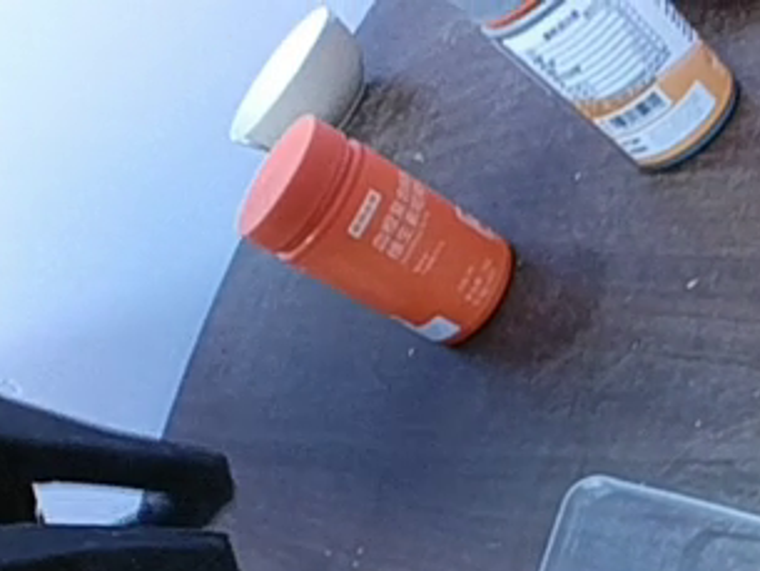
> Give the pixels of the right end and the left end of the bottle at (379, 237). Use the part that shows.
(496, 309) and (262, 166)
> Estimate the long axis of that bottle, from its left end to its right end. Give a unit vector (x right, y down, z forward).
x=0.80, y=0.46, z=0.39
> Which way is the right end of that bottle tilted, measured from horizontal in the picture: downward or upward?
down
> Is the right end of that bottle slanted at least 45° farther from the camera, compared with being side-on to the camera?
no
